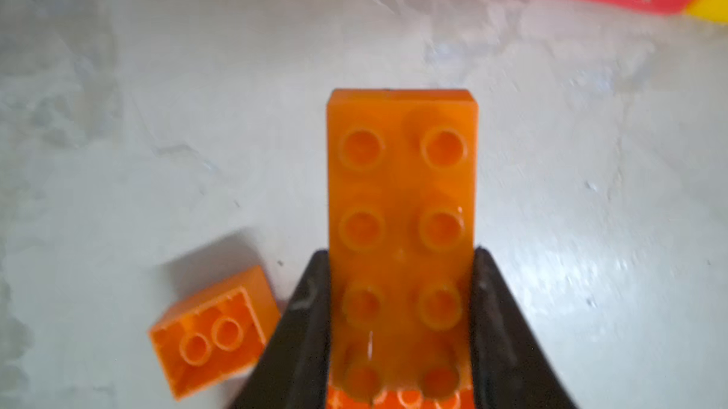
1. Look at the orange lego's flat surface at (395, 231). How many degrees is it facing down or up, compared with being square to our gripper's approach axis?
Up by 28 degrees.
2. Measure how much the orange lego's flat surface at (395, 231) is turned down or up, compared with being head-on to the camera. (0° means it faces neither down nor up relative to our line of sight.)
Down by 23 degrees.
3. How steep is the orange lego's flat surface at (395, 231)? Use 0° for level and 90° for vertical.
1 degree.
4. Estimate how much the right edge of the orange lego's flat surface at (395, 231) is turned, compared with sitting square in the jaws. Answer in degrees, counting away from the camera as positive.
-3
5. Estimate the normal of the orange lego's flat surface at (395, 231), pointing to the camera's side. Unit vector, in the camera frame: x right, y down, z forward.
[-0.12, 0.34, -0.93]
